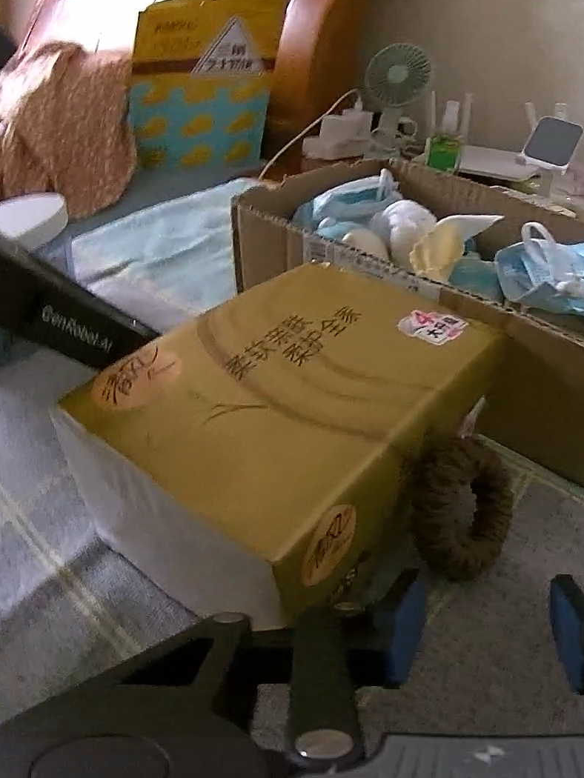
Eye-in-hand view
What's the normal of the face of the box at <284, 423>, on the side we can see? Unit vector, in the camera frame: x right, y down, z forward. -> [-0.01, -0.79, -0.62]
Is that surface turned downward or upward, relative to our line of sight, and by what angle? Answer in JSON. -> {"direction": "up", "degrees": 48}
